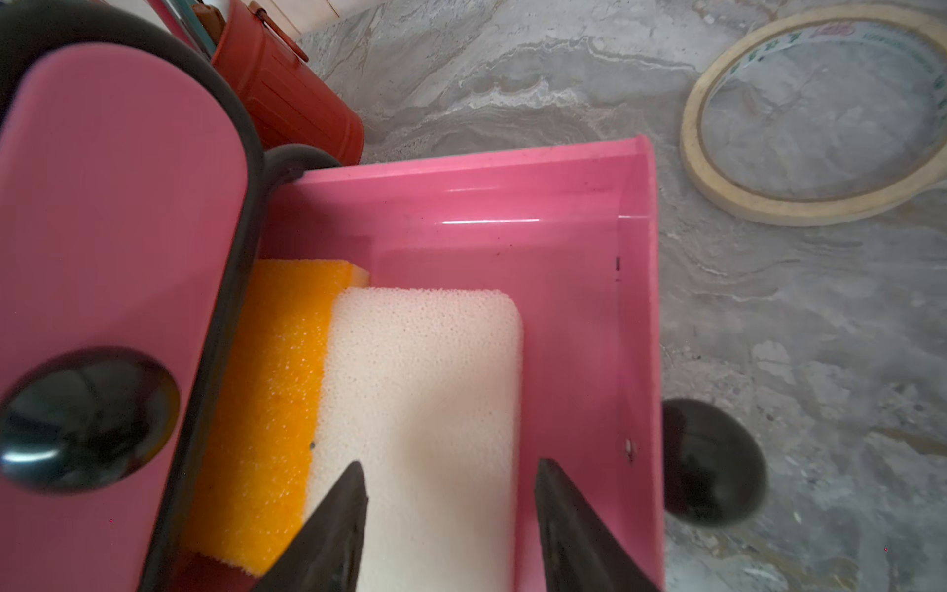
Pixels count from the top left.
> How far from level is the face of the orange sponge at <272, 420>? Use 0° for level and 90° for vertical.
14 deg.
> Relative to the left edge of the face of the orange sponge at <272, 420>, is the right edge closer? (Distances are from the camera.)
Yep.
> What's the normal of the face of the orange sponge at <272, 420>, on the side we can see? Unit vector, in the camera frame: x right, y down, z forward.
(-0.19, -0.17, -0.97)
